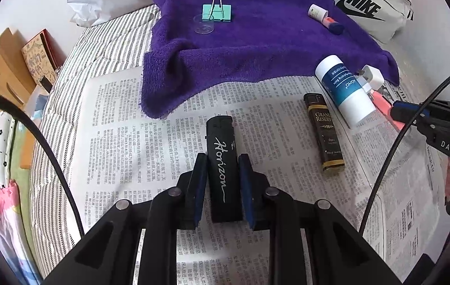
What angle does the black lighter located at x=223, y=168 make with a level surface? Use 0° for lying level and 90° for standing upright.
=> 0°.
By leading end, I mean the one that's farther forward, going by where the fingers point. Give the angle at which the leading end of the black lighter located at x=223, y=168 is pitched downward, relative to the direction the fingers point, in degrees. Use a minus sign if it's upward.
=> -42
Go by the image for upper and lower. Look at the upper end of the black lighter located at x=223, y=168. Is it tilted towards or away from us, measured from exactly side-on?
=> Away from us.
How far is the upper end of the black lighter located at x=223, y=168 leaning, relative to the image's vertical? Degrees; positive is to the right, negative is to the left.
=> -5
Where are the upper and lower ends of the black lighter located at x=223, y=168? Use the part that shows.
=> x=219, y=115 and x=227, y=221
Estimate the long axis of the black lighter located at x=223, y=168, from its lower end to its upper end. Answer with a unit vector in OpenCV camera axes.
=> x=-0.08, y=-0.92, z=0.39
